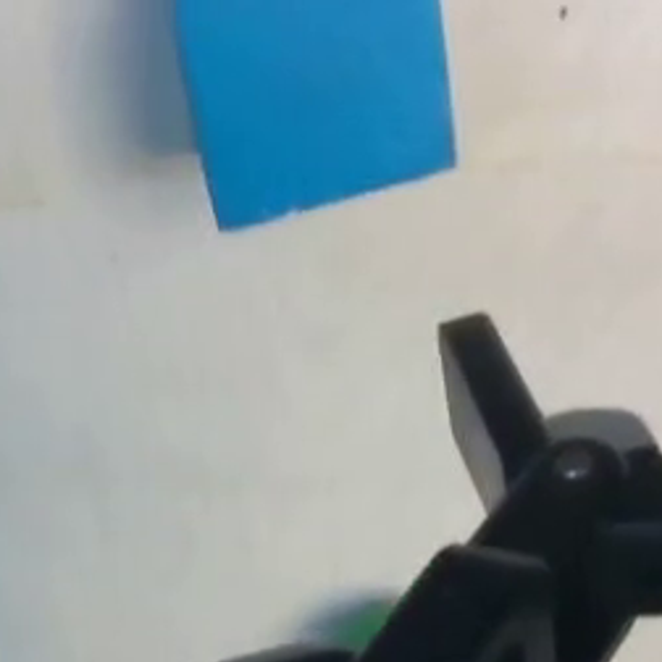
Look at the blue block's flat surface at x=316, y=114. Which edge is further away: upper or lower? The lower edge.
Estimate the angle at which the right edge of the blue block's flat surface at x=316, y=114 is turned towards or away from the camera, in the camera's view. 7 deg away from the camera.
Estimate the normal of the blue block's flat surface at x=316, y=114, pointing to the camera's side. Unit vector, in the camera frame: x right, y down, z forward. [0.12, 0.40, -0.91]
